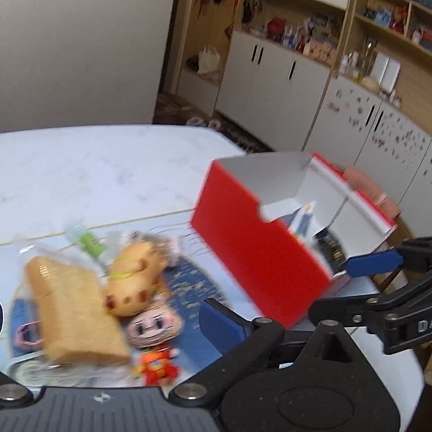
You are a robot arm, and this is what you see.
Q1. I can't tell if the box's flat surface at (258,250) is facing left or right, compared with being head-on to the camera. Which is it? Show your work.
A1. Normal (right, down, forward): x=-0.73, y=0.18, z=-0.66
Result: left

